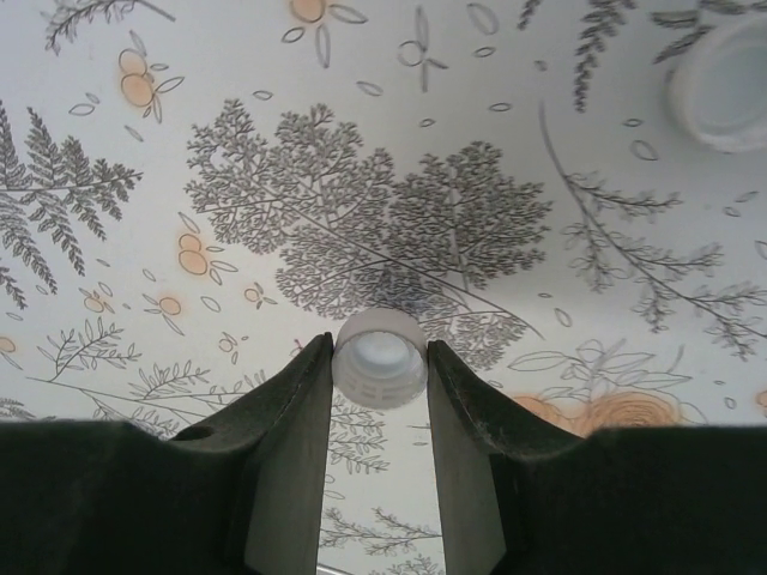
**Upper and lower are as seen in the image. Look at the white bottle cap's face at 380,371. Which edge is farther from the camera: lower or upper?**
The lower edge.

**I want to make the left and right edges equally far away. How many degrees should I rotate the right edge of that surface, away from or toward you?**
Turn it 3 degrees toward me.

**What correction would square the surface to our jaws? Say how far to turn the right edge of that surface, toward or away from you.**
Turn it 4 degrees toward me.

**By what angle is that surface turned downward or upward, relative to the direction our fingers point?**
44 degrees upward.

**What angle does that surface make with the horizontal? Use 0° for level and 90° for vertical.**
25 degrees.

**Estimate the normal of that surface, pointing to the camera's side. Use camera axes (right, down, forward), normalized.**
(0.06, 0.10, -0.99)

